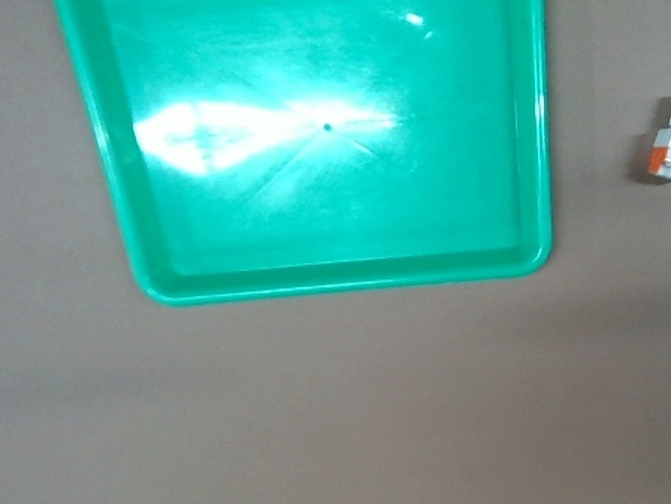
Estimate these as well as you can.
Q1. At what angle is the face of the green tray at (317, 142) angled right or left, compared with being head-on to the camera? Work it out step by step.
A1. Normal (right, down, forward): (-0.19, 0.17, -0.97)
Result: left by 12°

